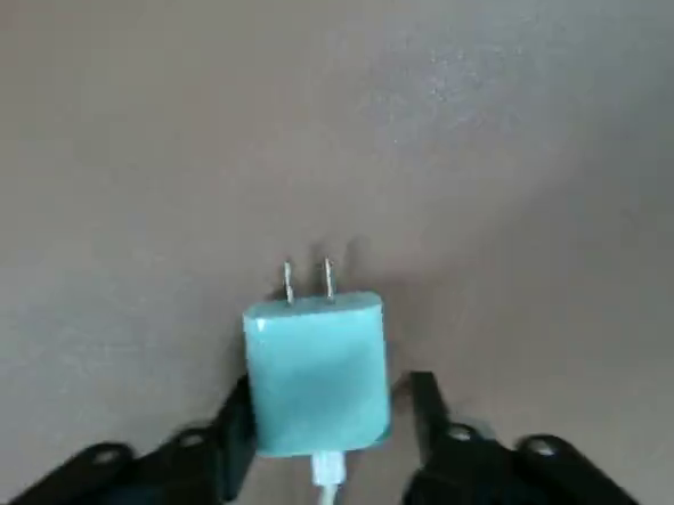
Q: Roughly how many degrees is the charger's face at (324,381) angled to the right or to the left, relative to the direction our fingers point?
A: 4 degrees right
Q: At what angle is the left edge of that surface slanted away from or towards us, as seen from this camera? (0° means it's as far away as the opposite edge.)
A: 2 degrees away
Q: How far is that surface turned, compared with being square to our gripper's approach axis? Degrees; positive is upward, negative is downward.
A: 5
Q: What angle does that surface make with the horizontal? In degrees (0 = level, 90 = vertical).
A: 2 degrees
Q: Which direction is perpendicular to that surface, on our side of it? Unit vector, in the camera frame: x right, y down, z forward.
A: x=0.00, y=0.07, z=-1.00
